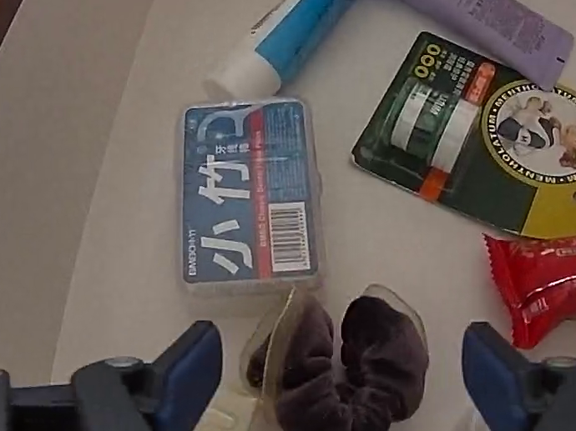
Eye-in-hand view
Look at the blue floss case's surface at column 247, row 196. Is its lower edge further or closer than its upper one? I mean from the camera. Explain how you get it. Normal (right, down, forward): (-0.02, -0.41, -0.91)
Result: Closer
